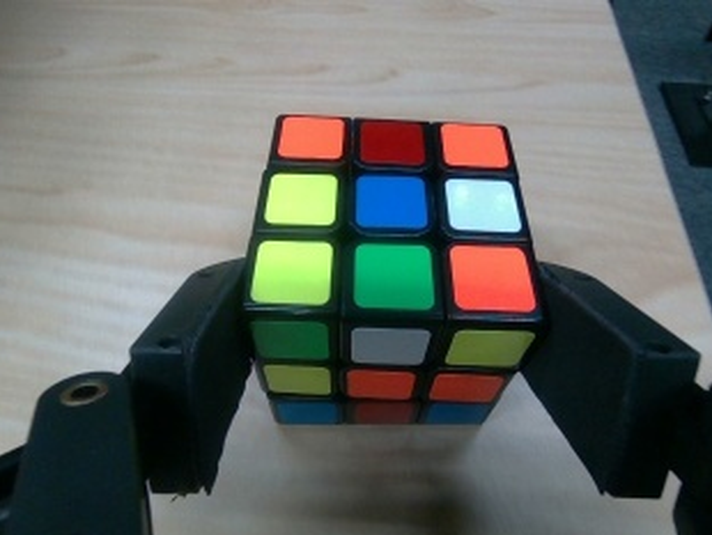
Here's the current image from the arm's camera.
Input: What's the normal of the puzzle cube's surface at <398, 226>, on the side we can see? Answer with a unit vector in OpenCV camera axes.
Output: x=0.06, y=-0.53, z=-0.84
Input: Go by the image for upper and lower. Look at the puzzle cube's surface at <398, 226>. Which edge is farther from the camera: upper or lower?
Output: upper
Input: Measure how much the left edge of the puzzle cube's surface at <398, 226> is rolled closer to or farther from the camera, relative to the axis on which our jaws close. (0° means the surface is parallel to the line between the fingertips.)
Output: 1° closer
